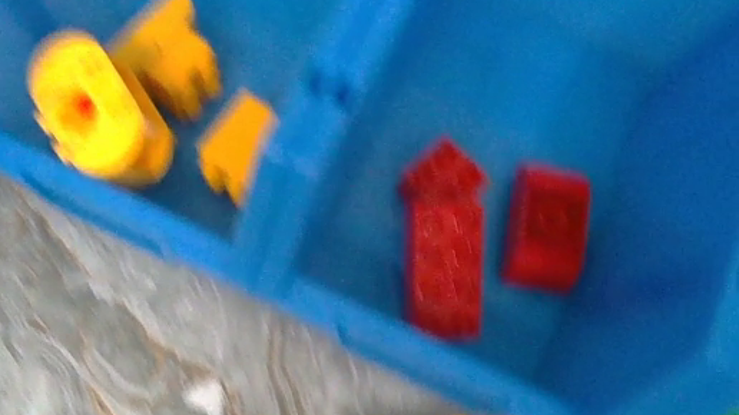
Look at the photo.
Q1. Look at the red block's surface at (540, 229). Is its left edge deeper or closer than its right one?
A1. Closer.

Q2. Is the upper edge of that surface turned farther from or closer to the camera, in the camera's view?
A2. Farther.

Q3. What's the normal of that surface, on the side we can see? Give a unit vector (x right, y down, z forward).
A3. x=0.08, y=-0.33, z=-0.94

